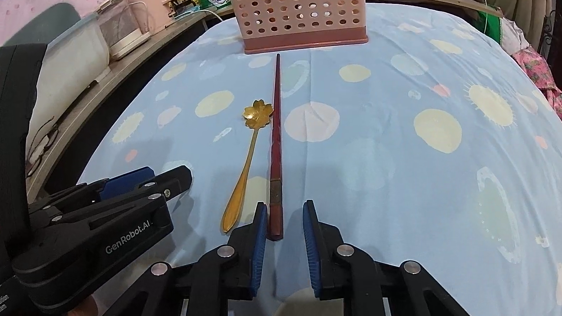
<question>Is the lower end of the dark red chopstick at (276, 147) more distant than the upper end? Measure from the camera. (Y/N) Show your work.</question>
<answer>Ends: lower (276, 241); upper (278, 53)
Axis, upper to lower (right, down, forward): [0.01, 0.77, -0.64]
Result: N</answer>
